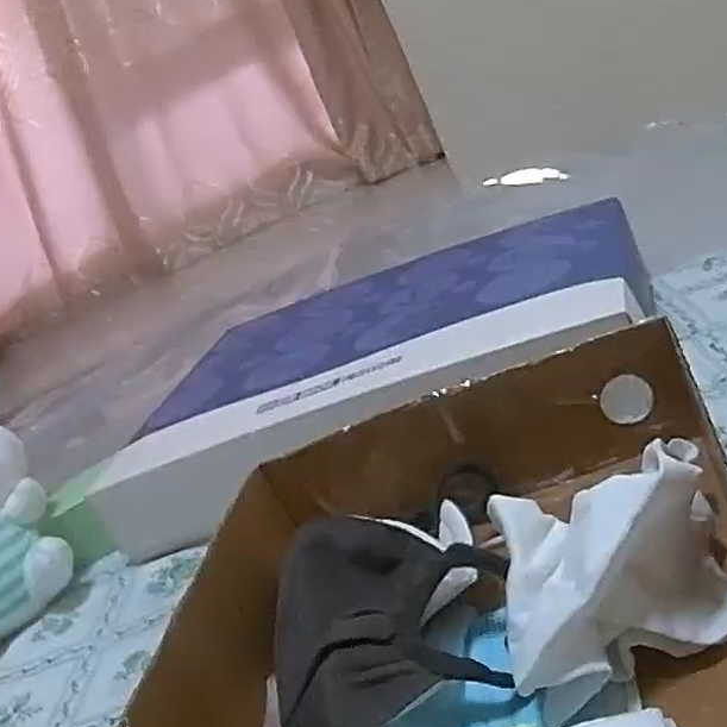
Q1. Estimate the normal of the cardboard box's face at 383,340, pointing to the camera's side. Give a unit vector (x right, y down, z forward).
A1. (-0.41, -0.86, -0.29)

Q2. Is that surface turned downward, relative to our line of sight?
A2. no

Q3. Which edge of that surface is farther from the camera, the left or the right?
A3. left

